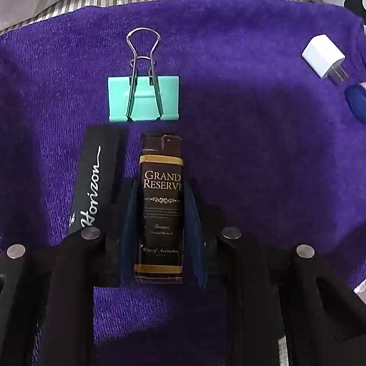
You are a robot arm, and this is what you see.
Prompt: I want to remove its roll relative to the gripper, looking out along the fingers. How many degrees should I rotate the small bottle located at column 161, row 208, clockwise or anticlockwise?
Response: Turn it 1 degree anticlockwise

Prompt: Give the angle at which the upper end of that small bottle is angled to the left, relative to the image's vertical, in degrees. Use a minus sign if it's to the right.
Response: -1

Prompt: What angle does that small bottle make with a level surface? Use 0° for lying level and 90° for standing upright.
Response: 3 degrees

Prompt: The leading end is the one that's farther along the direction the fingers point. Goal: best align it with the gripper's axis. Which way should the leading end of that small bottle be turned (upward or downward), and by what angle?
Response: Turn it 49 degrees downward

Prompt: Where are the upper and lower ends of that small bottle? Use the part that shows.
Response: column 162, row 134 and column 160, row 283

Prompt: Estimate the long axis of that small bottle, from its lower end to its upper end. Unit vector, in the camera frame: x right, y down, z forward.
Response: [-0.02, -0.98, 0.20]

